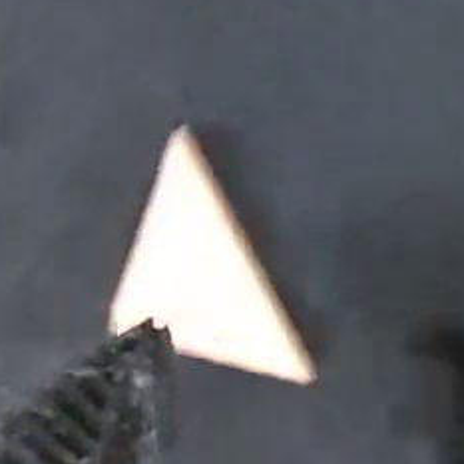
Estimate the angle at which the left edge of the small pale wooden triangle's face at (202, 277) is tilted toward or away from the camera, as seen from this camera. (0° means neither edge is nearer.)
3 deg away
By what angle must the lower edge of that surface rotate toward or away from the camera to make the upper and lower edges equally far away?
turn it 29 deg toward the camera
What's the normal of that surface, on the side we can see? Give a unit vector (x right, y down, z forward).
[-0.02, 0.44, -0.90]
